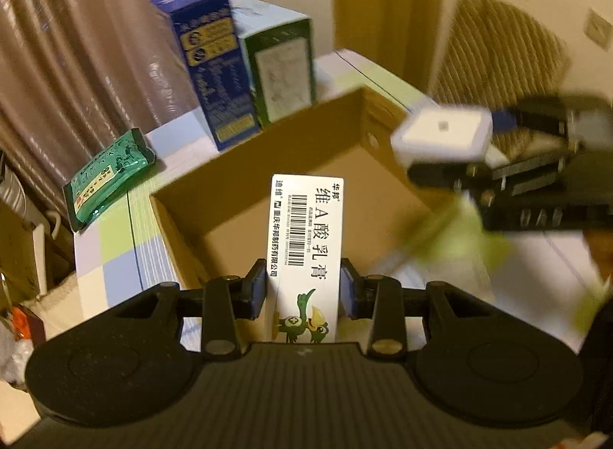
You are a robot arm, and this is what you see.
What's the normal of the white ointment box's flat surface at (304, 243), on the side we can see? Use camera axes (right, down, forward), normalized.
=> [-0.03, -0.21, -0.98]
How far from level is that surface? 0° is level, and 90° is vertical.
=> 18°
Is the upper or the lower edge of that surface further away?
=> the upper edge
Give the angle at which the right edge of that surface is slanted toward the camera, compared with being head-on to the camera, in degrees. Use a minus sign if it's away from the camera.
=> 2
